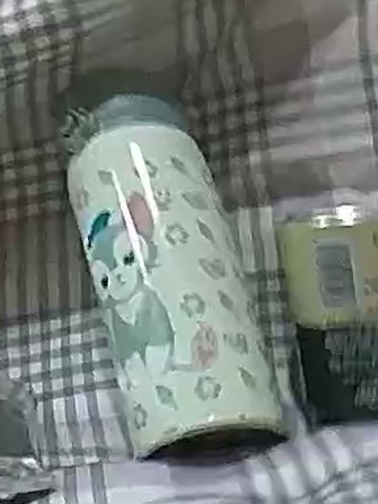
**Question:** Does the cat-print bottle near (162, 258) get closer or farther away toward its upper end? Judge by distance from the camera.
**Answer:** Farther away

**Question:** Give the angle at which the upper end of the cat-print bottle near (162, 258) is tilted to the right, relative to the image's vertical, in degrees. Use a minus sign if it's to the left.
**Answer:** -16

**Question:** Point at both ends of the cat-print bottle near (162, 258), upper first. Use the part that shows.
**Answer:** (106, 74) and (211, 448)

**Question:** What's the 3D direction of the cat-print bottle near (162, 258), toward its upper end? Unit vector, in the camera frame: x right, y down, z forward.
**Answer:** x=-0.21, y=-0.84, z=0.50

